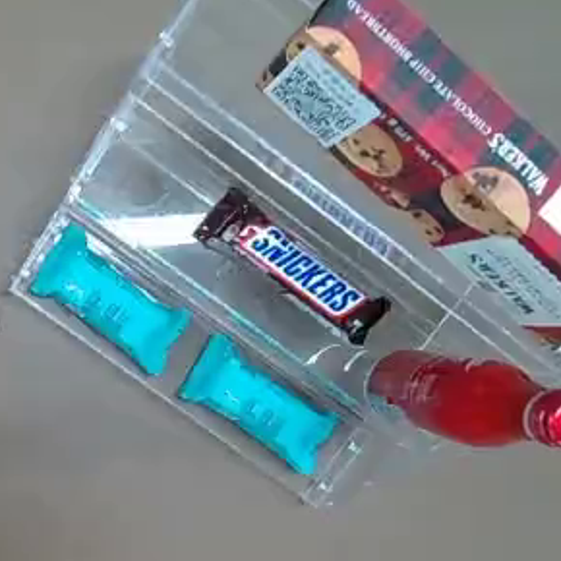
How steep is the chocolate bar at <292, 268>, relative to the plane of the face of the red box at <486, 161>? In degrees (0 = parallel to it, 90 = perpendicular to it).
1°
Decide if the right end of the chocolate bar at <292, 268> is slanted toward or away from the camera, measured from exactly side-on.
away
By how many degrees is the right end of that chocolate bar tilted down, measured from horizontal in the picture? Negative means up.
36
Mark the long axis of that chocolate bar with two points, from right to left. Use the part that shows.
<375, 329> and <211, 208>
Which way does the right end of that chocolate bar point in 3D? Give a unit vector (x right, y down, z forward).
(0.78, 0.59, 0.19)
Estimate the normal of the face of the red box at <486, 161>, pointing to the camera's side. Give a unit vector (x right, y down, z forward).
(0.30, -0.04, -0.95)
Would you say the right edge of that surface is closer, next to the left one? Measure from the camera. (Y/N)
N
